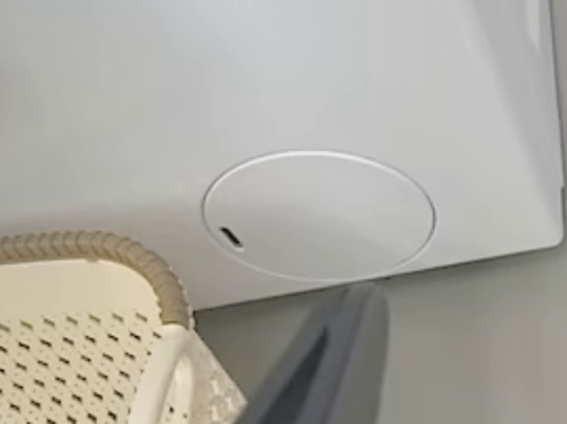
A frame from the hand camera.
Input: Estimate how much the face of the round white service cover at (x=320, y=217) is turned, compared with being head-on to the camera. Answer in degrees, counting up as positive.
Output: -56
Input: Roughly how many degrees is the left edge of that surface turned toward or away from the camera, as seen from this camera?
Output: 5 degrees away from the camera
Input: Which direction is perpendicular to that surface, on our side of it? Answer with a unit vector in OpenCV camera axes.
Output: [-0.07, 0.82, -0.57]
